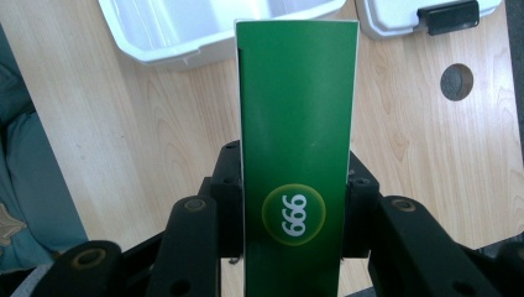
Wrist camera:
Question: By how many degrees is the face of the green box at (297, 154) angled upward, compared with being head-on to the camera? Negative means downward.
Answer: -15

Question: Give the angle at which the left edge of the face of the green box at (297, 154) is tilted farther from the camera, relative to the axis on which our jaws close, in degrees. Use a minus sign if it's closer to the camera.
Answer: 1

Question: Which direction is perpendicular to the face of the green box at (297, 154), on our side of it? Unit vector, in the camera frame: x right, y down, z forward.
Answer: [0.00, 0.24, -0.97]

